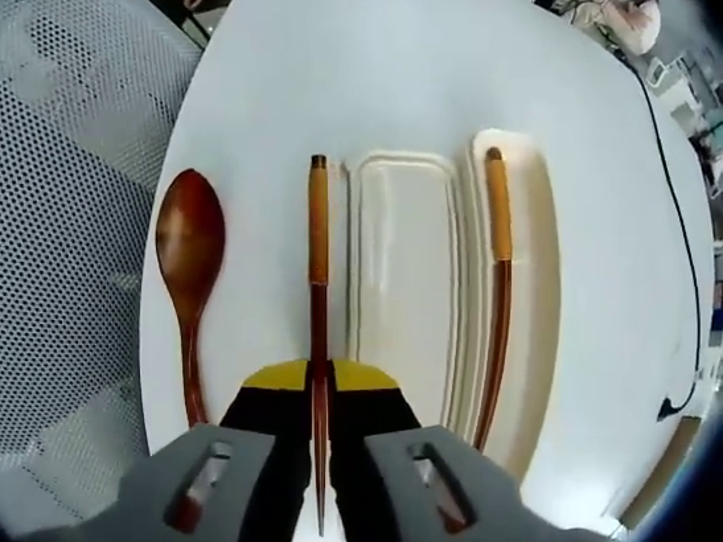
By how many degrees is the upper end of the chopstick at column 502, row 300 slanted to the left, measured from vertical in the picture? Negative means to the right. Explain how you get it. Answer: Ends: upper column 490, row 147; lower column 476, row 449
Result: -3
